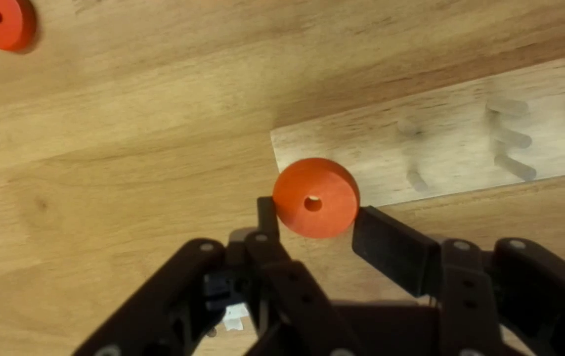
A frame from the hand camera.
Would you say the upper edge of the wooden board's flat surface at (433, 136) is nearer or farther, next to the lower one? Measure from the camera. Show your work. Normal (right, down, forward): (-0.15, 0.26, -0.95)
Result: nearer
